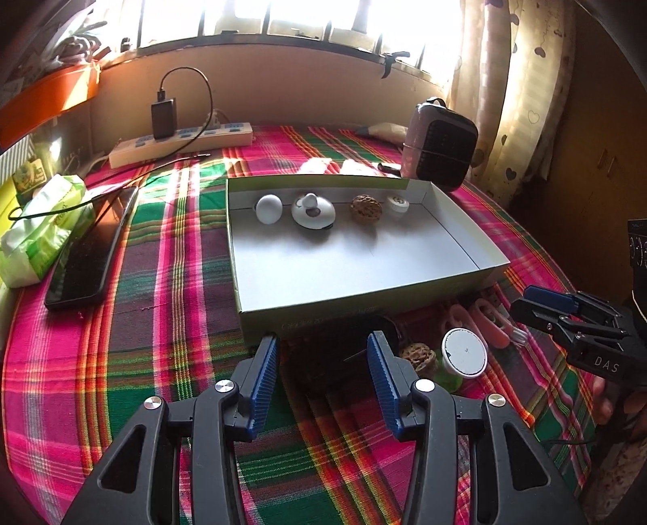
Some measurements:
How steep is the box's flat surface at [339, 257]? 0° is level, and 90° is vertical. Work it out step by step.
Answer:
Normal (right, down, forward): x=0.17, y=-0.70, z=-0.70
Up: x=0.17, y=-0.70, z=-0.69
Result: 1°
